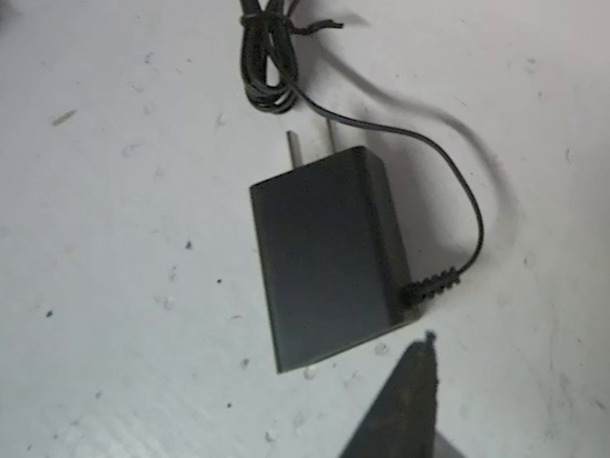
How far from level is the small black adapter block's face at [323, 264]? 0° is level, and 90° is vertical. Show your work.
Normal (right, down, forward): [-0.39, -0.09, -0.92]
Up: [-0.38, -0.12, -0.92]
Result: 2 deg

